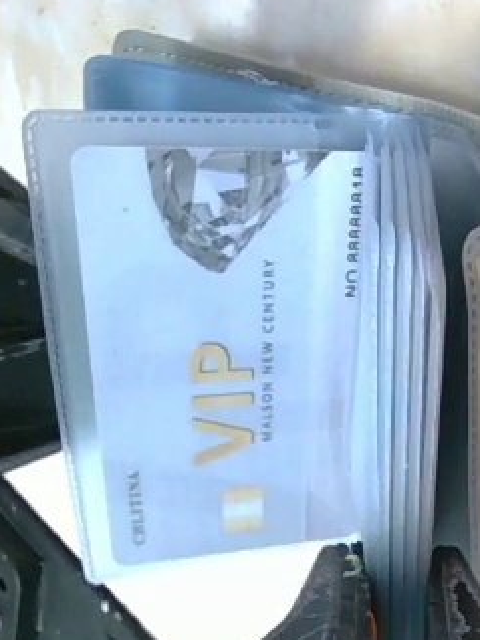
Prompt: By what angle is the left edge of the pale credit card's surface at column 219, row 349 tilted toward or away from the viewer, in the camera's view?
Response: 0 degrees

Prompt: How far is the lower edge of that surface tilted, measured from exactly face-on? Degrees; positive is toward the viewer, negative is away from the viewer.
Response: -23

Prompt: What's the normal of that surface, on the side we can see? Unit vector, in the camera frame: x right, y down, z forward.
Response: (0.01, 0.36, -0.93)

